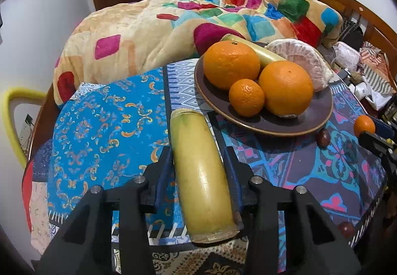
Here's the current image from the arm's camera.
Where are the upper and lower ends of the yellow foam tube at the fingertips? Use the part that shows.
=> (183, 108) and (217, 241)
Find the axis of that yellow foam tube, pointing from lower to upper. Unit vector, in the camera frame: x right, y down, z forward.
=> x=-0.23, y=-0.81, z=0.54
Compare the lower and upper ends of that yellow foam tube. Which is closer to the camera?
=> lower
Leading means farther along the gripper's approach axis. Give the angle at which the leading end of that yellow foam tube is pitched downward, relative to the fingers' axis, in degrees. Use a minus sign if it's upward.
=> -32
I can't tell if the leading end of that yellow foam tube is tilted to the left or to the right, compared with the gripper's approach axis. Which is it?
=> left
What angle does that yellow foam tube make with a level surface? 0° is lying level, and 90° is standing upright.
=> 3 degrees
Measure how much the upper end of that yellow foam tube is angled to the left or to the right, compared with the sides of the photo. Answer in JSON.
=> {"direction": "left", "degrees": 15}
